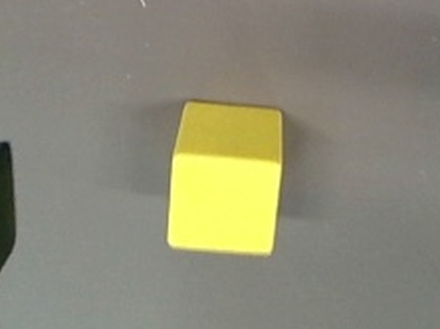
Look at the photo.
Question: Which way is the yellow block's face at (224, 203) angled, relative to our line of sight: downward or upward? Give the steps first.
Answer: Normal (right, down, forward): [-0.09, 0.46, -0.88]
Result: down

